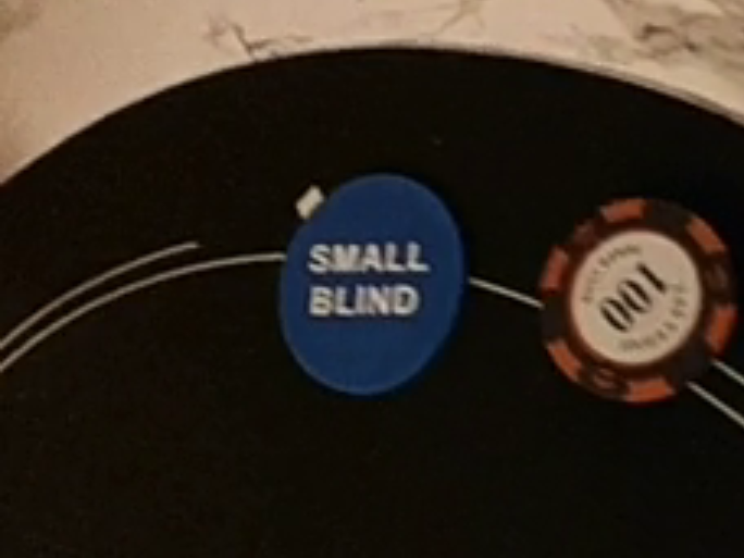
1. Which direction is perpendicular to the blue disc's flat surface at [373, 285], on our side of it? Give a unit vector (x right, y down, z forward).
[-0.50, -0.21, -0.84]
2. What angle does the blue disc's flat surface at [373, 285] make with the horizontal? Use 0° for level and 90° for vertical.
2 degrees
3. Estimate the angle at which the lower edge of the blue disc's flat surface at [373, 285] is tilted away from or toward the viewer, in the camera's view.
Toward by 14 degrees
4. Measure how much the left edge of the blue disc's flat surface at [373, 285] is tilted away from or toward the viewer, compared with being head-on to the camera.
Away by 31 degrees
